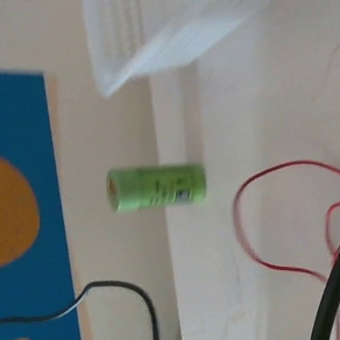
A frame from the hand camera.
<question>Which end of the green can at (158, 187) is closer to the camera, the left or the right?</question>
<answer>left</answer>
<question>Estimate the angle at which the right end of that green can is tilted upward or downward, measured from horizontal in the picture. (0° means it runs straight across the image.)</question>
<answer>up by 3°</answer>
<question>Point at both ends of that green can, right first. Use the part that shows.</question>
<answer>(205, 184) and (107, 190)</answer>
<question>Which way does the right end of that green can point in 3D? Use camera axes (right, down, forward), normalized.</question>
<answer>(0.93, -0.05, 0.36)</answer>
